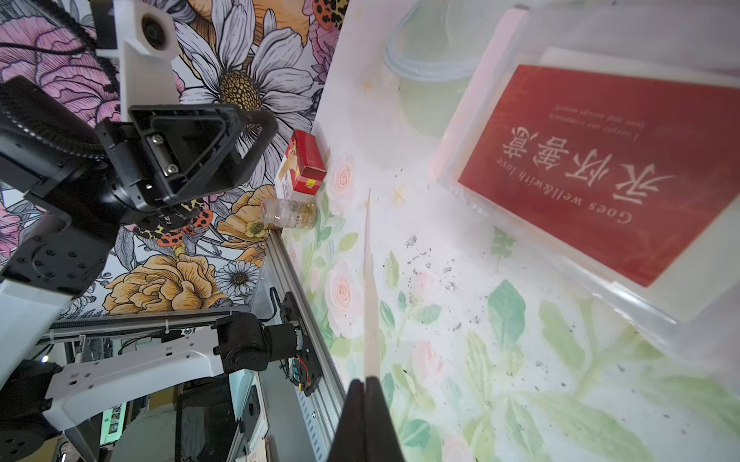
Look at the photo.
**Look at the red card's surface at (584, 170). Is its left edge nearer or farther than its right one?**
Farther.

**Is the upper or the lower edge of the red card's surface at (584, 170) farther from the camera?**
Upper.

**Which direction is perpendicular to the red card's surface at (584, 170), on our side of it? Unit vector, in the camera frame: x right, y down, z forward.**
x=-0.78, y=-0.08, z=-0.62

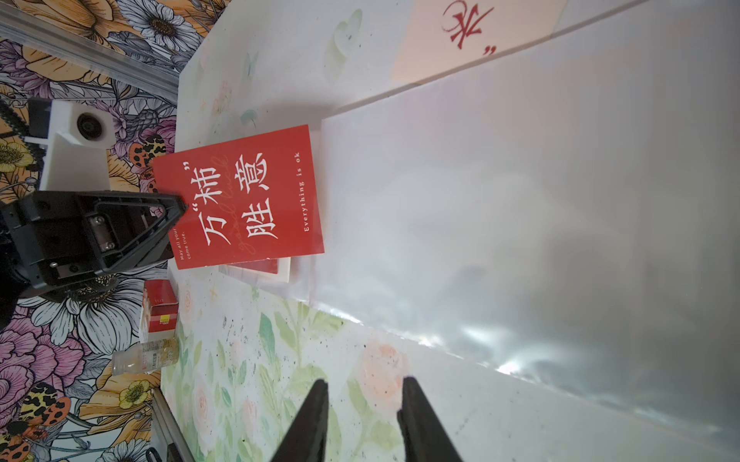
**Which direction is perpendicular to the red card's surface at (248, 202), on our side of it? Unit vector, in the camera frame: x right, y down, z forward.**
x=-0.12, y=0.16, z=-0.98

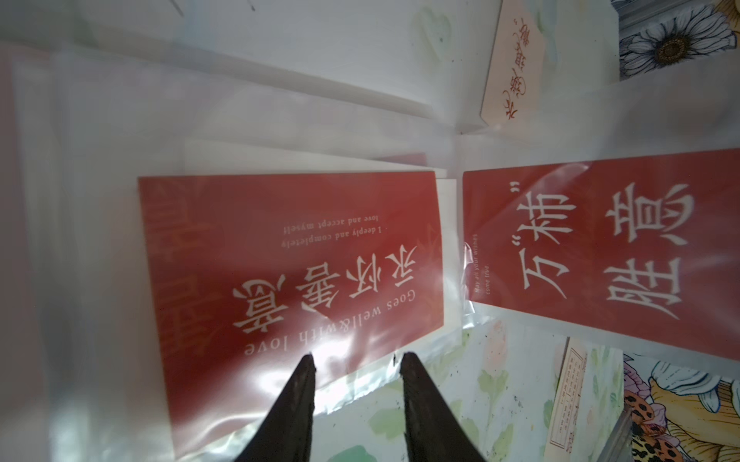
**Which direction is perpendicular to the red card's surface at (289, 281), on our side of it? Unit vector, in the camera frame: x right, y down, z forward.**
x=0.56, y=0.05, z=-0.83

